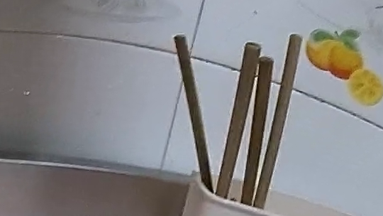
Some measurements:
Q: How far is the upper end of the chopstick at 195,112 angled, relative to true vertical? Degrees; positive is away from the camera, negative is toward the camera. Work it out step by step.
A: Ends: upper 178,34; lower 208,191
Axis, lower to upper (right, down, forward): x=-0.16, y=-0.98, z=-0.15
Up: x=0.26, y=-0.96, z=-0.09
Result: -5
